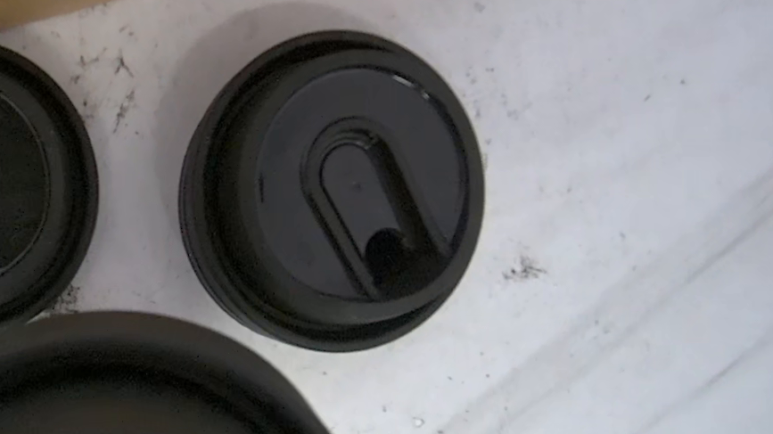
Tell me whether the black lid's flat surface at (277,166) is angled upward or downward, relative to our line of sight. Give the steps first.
Normal (right, down, forward): [0.49, -0.07, -0.87]
Result: Upward.
